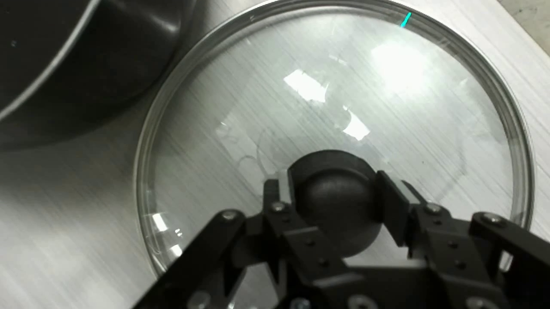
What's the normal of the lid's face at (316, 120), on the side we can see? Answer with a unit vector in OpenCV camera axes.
(-0.10, 0.10, -0.99)
